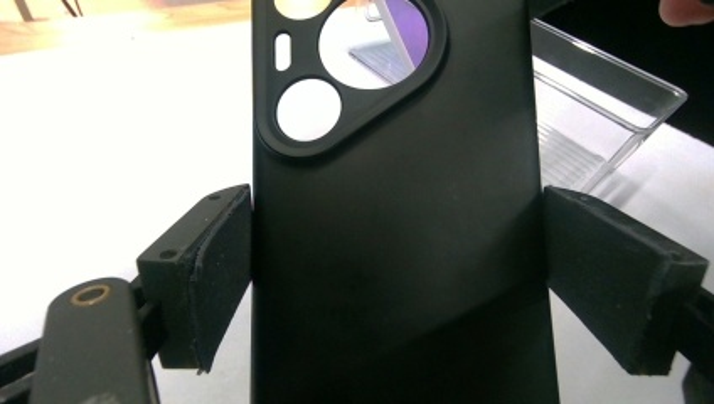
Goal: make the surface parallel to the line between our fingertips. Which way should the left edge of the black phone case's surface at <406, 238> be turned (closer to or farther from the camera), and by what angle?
turn it closer to the camera by 2°
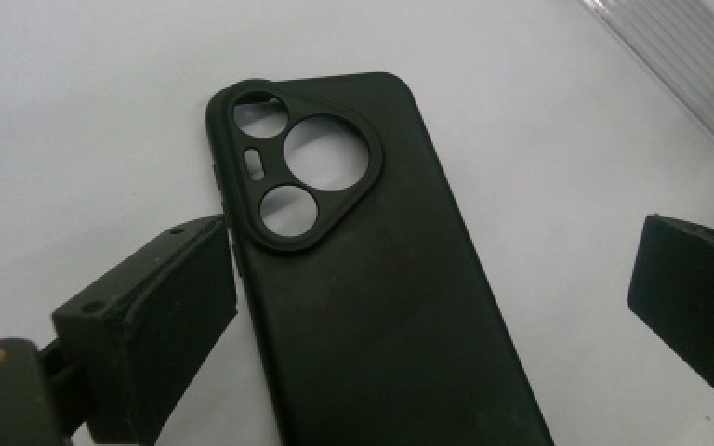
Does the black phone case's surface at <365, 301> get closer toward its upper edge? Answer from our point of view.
nope
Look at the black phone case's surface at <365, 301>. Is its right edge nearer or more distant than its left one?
more distant
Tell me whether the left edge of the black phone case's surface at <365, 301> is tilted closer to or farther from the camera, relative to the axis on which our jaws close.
closer to the camera
